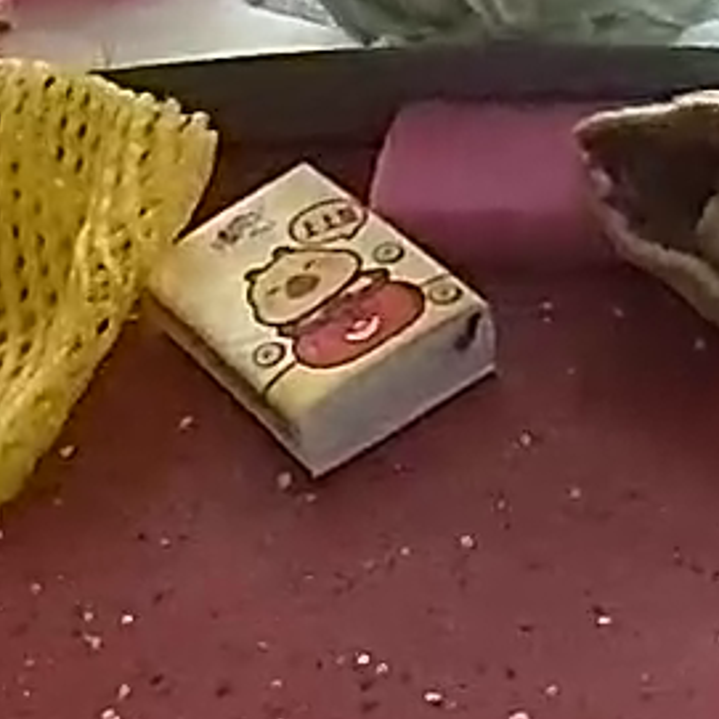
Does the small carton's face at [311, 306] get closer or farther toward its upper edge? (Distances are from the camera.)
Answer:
Farther
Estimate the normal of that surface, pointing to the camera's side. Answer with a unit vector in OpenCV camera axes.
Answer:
x=-0.21, y=-0.68, z=-0.70
